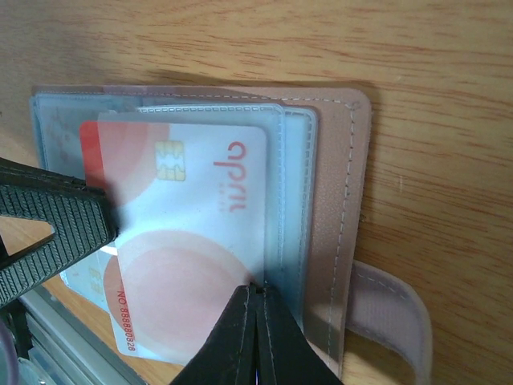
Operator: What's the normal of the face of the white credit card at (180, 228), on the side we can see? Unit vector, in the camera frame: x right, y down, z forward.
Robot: [-0.37, 0.28, -0.88]
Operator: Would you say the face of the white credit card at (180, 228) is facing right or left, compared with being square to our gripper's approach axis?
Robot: Left
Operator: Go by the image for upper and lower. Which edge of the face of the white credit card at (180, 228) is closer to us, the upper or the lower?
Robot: The upper edge
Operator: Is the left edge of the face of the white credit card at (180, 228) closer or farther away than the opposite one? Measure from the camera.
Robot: Farther away
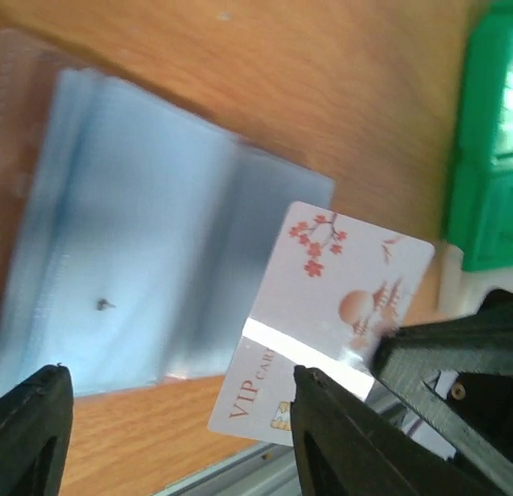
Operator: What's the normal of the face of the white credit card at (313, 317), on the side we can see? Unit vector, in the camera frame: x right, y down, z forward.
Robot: [0.26, 0.25, -0.93]
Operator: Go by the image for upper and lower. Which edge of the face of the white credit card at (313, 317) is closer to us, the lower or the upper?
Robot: The upper edge
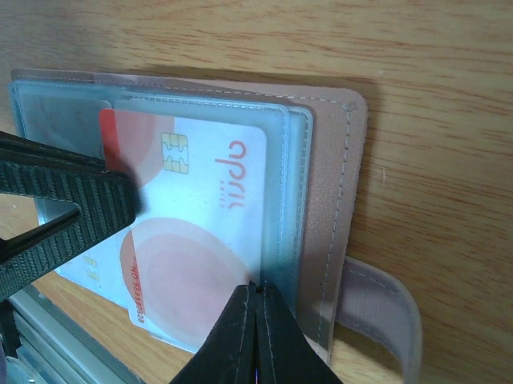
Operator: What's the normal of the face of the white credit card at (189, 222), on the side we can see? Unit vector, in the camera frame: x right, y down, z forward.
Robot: [-0.48, 0.30, -0.82]
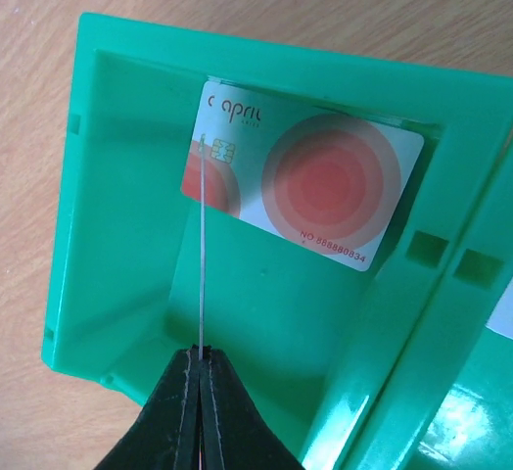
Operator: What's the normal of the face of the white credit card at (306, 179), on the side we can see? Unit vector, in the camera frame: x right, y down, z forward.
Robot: [-0.41, 0.20, -0.89]
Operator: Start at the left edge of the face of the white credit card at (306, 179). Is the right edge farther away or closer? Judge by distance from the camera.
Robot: Closer
